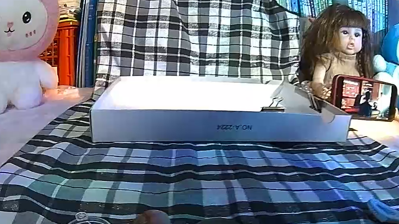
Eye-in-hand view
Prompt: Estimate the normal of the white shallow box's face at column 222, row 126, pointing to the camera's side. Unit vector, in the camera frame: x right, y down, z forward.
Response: (0.12, 0.24, -0.96)

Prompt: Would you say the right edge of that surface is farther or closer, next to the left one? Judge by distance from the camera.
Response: farther

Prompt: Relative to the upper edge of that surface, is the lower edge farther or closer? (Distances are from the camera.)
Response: farther

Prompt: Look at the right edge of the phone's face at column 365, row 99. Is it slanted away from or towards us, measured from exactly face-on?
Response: away

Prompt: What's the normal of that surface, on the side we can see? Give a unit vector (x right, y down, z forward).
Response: (0.15, 0.11, -0.98)

